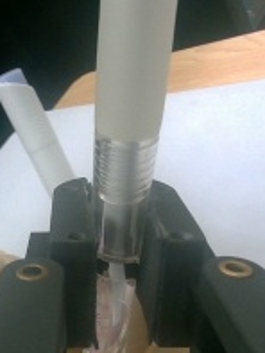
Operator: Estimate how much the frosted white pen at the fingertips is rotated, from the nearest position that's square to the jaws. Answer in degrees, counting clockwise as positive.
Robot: 1
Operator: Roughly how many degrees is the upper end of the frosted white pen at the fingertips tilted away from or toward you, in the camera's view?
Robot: toward me by 21 degrees
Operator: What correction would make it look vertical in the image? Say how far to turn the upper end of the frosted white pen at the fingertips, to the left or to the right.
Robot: turn it to the left by 4 degrees
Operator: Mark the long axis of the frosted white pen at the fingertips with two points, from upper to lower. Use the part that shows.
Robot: x=138, y=0 and x=117, y=261
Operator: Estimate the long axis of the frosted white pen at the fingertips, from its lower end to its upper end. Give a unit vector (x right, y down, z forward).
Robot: (0.08, -0.91, -0.41)
